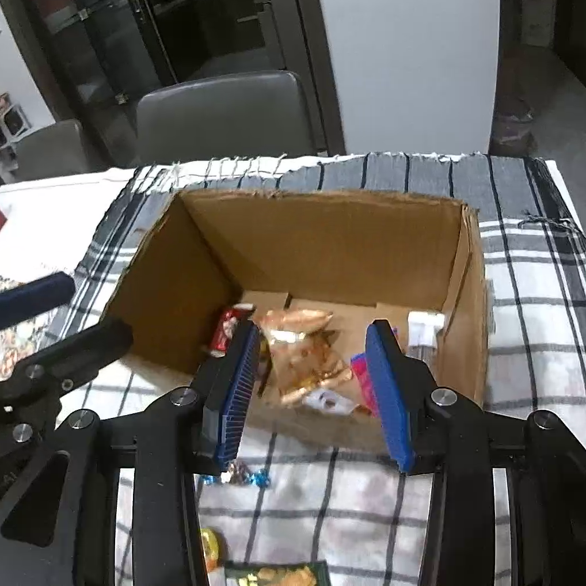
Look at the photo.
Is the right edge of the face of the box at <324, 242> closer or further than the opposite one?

closer

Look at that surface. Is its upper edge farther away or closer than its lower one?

closer

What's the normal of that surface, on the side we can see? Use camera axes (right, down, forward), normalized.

x=-0.27, y=0.83, z=-0.49

